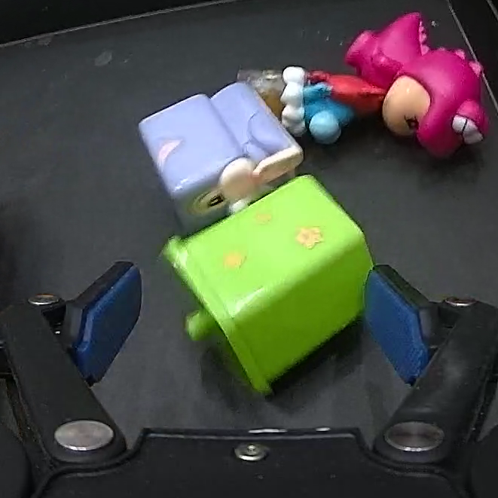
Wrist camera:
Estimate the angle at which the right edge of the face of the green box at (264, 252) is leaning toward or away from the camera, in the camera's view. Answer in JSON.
{"direction": "toward", "degrees": 3}
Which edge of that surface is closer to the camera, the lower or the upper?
Lower.
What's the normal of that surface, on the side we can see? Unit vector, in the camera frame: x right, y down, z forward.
(-0.07, -0.54, -0.84)
